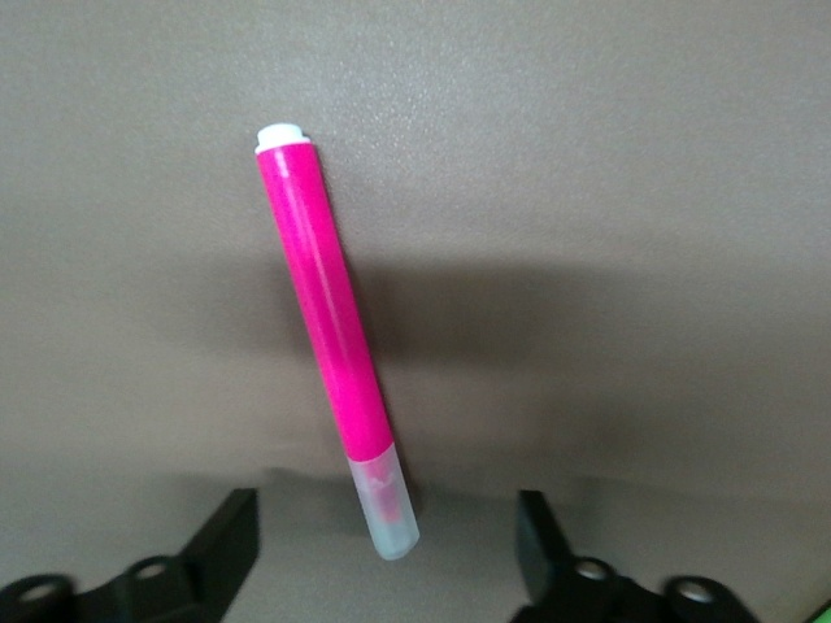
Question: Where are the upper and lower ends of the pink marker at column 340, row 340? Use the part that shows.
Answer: column 282, row 122 and column 399, row 558

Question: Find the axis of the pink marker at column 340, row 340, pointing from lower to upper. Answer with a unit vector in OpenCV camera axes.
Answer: x=-0.21, y=-0.95, z=-0.24

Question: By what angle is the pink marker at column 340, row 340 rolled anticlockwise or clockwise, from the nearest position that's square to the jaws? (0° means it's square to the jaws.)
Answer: 11 deg anticlockwise

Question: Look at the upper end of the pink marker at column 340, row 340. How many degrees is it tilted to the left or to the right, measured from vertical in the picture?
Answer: 15 deg left

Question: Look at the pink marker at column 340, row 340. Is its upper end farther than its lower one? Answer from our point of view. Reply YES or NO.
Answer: NO

